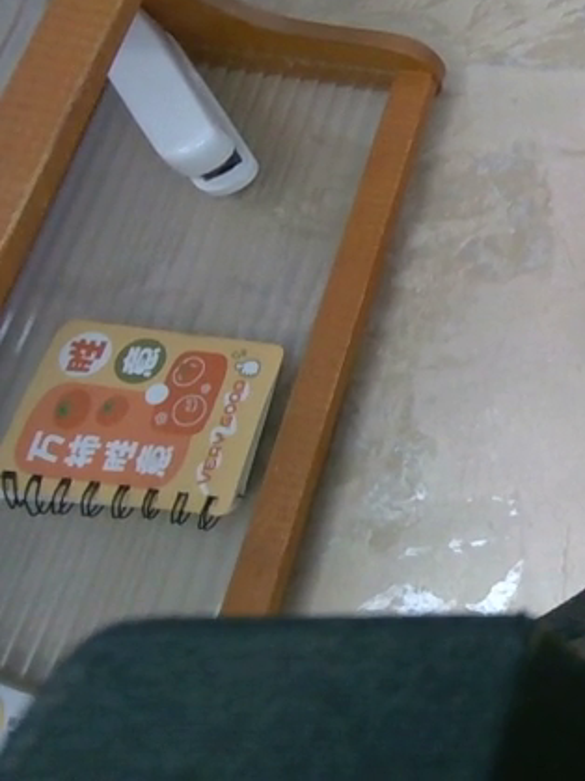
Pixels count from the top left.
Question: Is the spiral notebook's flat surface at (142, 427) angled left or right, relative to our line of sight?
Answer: Left.

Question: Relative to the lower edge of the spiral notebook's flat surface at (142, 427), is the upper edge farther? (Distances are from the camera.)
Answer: Yes.

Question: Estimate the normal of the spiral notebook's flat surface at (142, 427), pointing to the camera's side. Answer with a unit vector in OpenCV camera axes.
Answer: [-0.46, -0.29, -0.84]

